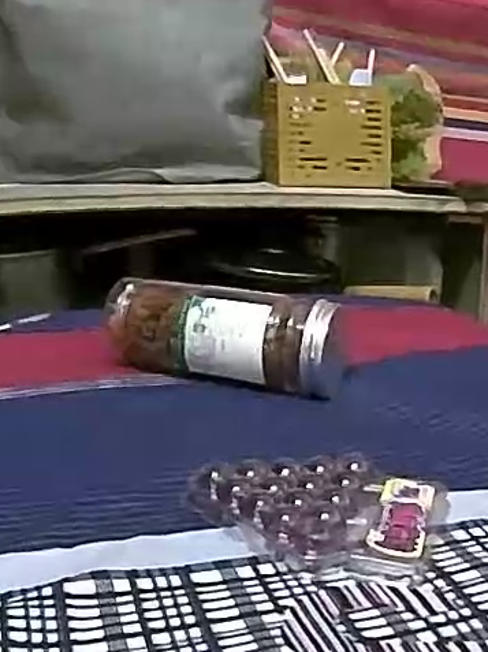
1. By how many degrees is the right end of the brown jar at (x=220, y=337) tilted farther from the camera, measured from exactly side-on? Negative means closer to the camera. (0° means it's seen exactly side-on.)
-26
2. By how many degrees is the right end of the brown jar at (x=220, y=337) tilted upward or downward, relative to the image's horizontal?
Down by 7°.
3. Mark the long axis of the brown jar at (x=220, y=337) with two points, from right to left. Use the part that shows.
(x=336, y=352) and (x=102, y=324)
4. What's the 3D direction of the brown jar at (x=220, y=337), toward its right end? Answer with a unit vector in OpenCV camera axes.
x=0.91, y=0.10, z=-0.41
